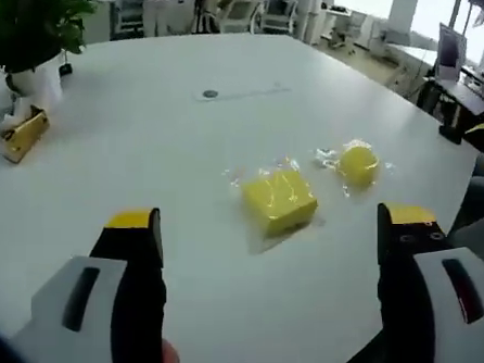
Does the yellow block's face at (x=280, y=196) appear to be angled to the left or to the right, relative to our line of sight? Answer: to the right
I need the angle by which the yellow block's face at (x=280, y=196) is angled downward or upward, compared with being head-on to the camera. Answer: upward by 37°
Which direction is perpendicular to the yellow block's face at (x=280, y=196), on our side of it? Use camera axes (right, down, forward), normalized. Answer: (0.07, -0.64, -0.77)
